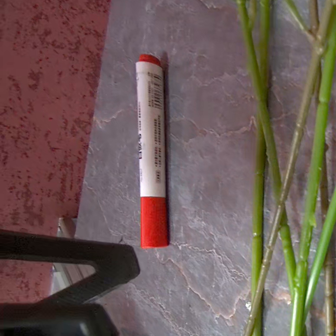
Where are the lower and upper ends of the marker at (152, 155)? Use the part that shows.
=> (154, 247) and (149, 54)
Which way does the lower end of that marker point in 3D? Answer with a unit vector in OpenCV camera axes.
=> [-0.03, 0.99, -0.16]
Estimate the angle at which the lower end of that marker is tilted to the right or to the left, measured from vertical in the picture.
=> 1° right
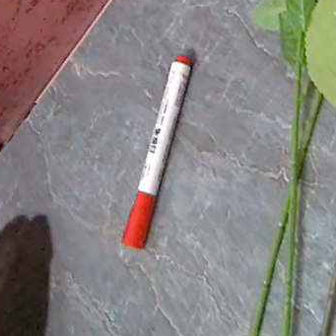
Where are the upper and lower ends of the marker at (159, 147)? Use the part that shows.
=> (184, 54) and (132, 249)
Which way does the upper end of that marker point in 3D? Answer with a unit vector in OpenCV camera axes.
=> [0.28, -0.96, 0.08]
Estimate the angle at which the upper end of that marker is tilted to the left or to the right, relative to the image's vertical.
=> 15° right
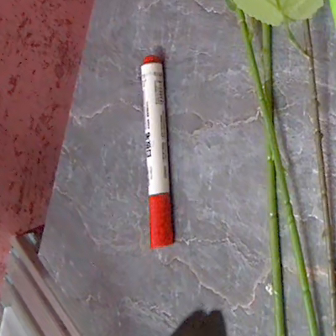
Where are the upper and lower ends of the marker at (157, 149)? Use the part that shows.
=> (152, 55) and (162, 248)
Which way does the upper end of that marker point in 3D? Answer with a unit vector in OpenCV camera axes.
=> [-0.10, -0.99, 0.10]
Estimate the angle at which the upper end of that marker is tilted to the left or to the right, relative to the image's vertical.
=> 3° left
